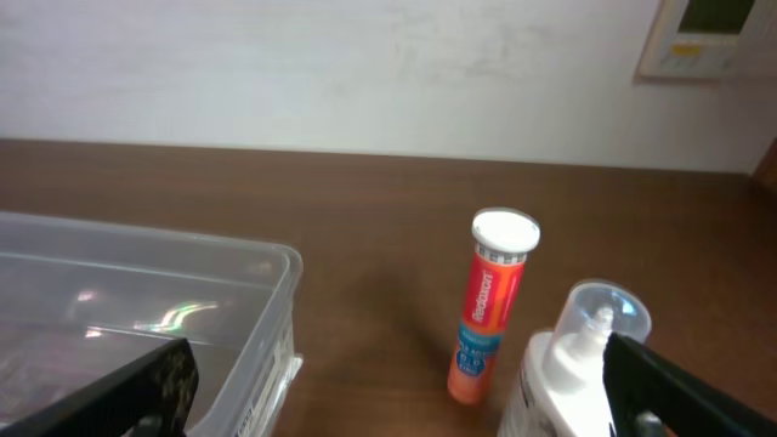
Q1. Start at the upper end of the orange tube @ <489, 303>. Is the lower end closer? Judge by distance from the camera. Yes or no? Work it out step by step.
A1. Ends: lower <461, 402>; upper <516, 209>
Axis, upper to lower (right, down, forward): (-0.06, 0.84, 0.55)
Result: no

